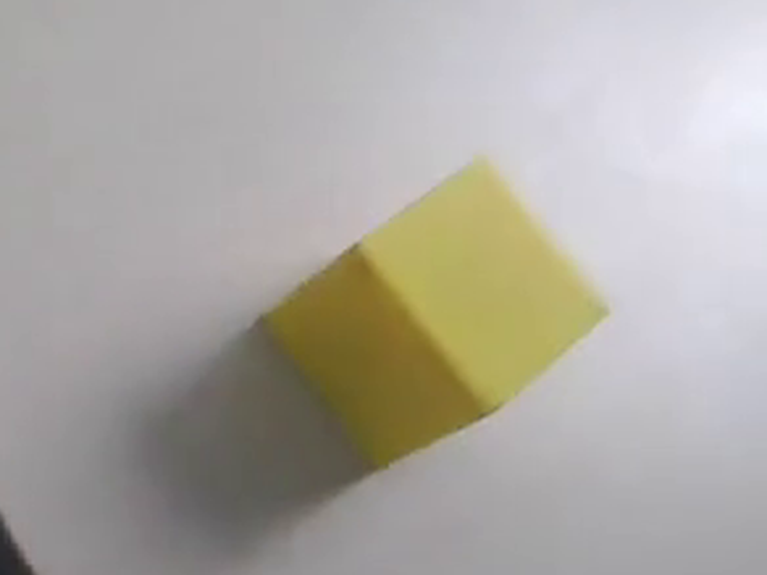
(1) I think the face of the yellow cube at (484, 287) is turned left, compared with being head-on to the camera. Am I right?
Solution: no
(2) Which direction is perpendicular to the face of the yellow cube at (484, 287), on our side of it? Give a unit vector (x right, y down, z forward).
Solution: (0.48, -0.41, -0.77)
